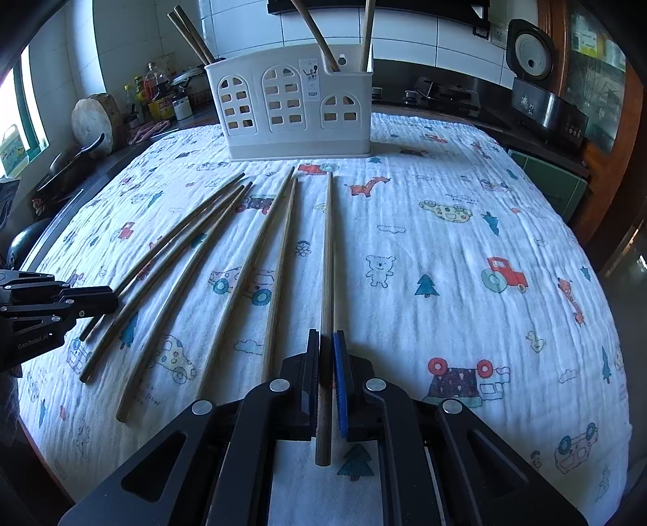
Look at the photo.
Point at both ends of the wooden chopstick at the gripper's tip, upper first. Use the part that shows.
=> <329, 172> and <323, 466>
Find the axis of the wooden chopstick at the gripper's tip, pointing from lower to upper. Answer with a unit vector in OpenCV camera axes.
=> x=0.02, y=-0.75, z=0.66
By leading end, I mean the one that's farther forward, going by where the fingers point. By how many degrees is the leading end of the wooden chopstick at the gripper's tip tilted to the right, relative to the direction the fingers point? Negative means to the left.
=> 2
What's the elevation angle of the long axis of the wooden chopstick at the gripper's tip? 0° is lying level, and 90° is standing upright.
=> 0 degrees
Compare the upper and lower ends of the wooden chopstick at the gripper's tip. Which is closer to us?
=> lower
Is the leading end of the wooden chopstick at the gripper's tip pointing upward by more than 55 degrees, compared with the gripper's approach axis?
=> no
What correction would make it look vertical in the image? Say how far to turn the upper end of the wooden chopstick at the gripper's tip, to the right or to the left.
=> turn it 1 degree left
